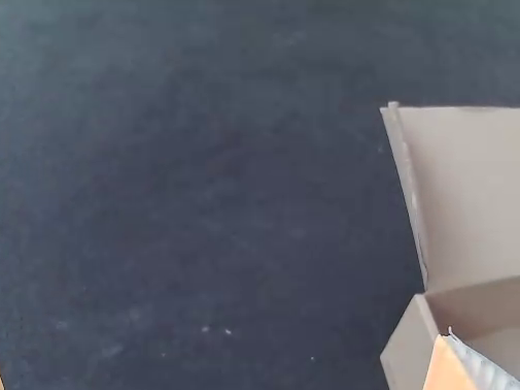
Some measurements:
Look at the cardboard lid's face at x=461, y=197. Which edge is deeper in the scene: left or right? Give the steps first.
Normal (right, down, forward): (0.13, -0.36, -0.93)
Result: right

